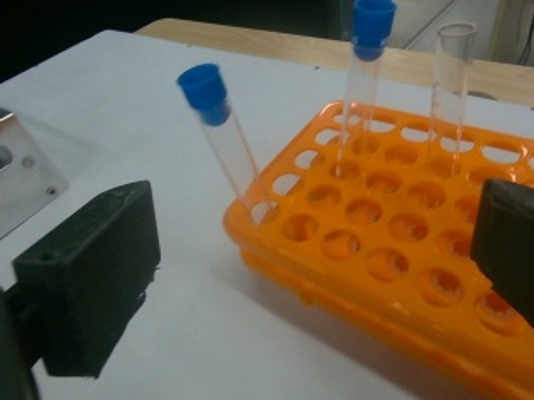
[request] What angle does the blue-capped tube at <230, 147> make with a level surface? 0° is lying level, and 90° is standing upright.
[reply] 85 degrees.
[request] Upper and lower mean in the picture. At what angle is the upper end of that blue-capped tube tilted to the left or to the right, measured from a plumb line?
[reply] Left by 5 degrees.
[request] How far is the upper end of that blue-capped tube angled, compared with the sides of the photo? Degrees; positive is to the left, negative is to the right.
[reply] 25
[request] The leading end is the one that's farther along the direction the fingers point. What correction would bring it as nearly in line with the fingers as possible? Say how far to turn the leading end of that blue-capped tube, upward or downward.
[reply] Turn it up by 58 degrees.
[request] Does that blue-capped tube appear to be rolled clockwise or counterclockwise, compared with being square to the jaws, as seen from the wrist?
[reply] CCW.
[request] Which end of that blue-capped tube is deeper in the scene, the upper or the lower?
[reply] Lower.
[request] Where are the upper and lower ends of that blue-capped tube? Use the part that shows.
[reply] <193, 67> and <264, 221>
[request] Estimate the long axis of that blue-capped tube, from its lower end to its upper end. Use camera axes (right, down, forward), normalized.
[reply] (-0.27, -0.62, -0.74)
